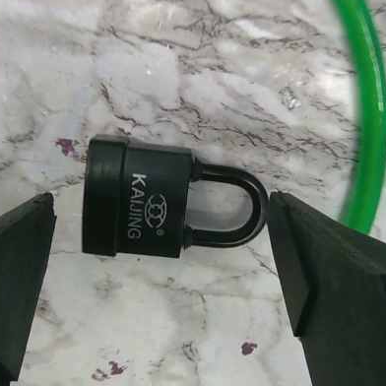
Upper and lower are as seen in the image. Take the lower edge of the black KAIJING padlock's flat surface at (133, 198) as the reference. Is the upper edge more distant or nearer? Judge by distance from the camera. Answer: Nearer.
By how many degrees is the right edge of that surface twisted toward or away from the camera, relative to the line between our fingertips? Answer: Toward the camera by 1°.
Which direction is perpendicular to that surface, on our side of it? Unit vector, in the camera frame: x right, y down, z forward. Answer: x=0.01, y=0.18, z=-0.98
